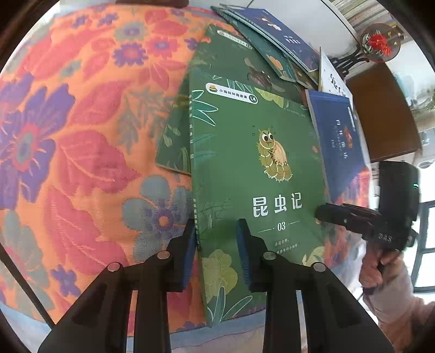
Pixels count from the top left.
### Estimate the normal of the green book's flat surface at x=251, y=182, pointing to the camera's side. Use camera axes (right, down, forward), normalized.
(0.43, -0.17, -0.89)

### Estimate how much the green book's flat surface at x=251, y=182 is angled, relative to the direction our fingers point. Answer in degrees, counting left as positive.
-26

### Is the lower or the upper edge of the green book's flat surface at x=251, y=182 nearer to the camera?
the lower edge

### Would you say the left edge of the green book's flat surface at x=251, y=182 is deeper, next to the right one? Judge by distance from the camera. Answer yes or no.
no

